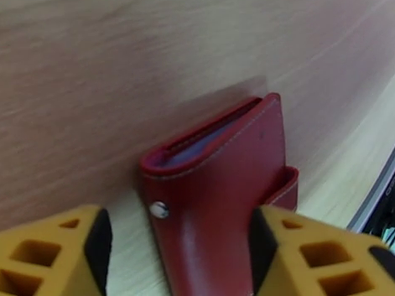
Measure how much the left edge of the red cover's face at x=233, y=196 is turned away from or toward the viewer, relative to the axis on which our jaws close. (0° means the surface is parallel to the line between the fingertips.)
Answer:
toward the viewer by 45°
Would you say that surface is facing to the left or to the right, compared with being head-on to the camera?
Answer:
to the right
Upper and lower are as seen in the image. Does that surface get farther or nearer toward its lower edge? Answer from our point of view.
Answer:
farther
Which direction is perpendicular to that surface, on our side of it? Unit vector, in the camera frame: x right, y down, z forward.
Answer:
[0.75, 0.18, -0.63]
